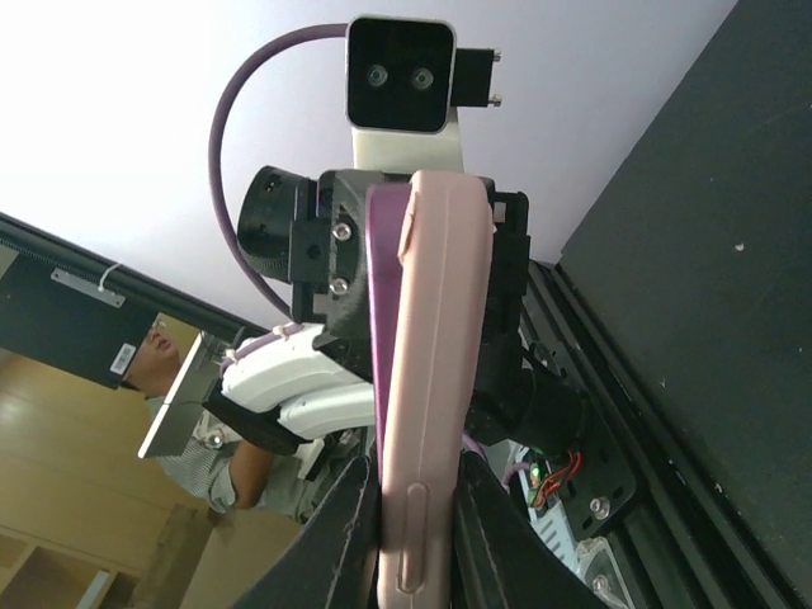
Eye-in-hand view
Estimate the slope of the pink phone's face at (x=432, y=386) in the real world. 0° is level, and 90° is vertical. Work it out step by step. Normal (right, down, forward): (0.06, 0.10, -0.99)
Up: (-0.88, -0.43, -0.21)
Result: 84°.
